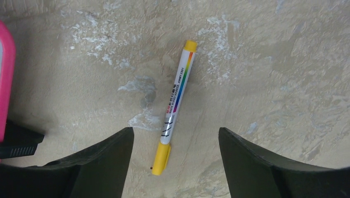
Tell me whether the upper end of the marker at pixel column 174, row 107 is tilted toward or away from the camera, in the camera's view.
toward
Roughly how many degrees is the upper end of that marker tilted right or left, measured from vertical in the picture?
right by 15°
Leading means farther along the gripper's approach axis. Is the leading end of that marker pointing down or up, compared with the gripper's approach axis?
up
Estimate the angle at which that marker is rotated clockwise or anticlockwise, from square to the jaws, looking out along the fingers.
clockwise by 15°
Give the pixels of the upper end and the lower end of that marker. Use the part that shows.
column 191, row 40 and column 156, row 175
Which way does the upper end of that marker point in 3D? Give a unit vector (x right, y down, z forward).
(0.23, -0.89, -0.40)
